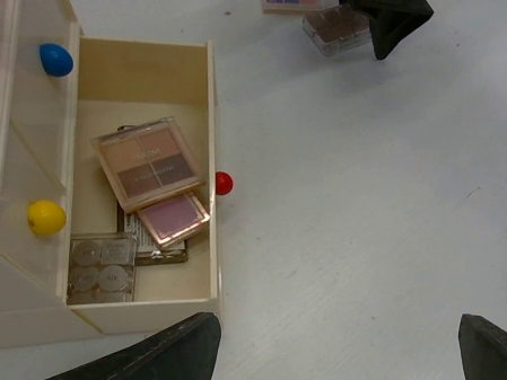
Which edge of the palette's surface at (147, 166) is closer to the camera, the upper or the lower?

lower

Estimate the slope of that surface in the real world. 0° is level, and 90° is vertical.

3°

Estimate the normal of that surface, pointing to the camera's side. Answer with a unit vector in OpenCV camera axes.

(0.05, -0.53, -0.84)

